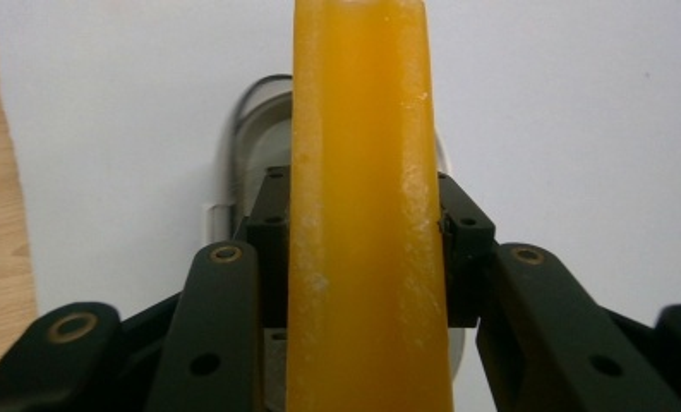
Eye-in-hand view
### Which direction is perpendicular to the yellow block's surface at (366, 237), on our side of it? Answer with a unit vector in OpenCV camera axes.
x=0.02, y=-0.21, z=-0.98

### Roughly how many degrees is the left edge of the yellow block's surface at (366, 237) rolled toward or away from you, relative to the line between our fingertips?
0 degrees

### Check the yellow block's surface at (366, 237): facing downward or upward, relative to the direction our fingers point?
Upward

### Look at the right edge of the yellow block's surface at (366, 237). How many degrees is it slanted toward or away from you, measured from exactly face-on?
Away from me by 5 degrees

